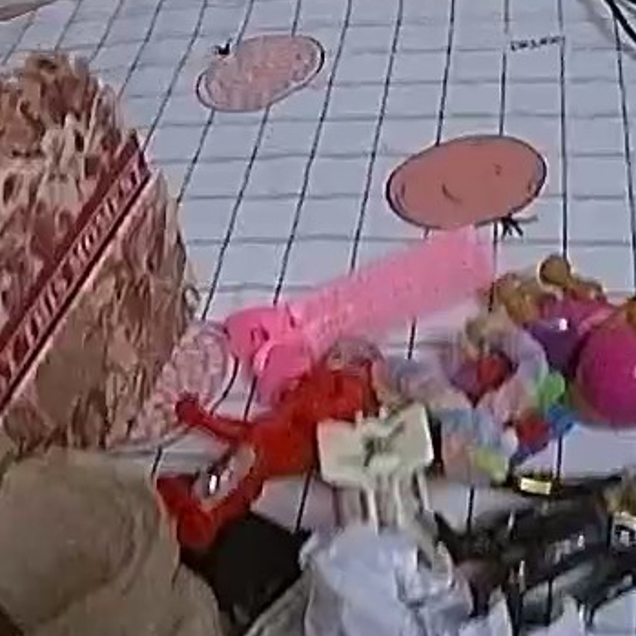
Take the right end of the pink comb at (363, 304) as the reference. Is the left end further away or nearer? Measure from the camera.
nearer
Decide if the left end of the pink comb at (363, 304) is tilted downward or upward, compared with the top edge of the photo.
down
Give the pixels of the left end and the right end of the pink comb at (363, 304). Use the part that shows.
(234, 361) and (492, 247)
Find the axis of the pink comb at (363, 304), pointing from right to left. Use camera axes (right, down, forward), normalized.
(-0.89, 0.39, -0.24)
